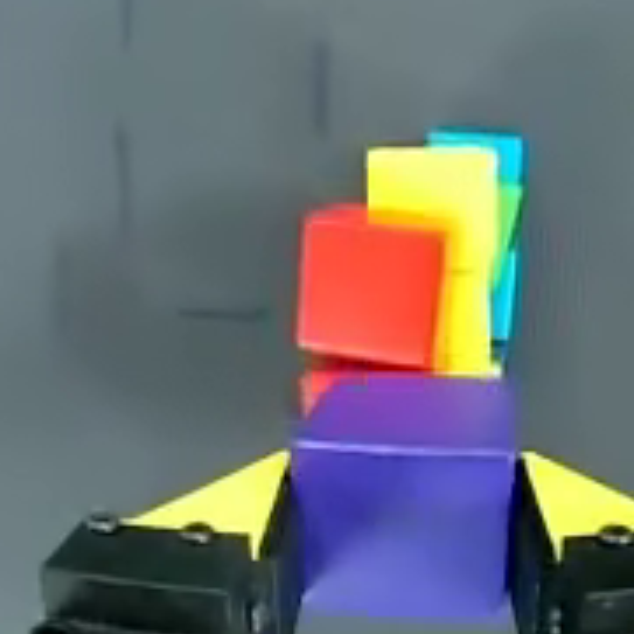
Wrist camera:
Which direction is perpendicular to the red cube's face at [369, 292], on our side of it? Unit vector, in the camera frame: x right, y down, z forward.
x=-0.24, y=0.17, z=-0.96
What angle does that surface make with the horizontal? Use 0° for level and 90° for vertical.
2°.
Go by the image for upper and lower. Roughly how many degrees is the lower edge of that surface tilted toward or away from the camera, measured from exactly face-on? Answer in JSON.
{"direction": "away", "degrees": 8}
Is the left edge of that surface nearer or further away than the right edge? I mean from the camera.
Further away.
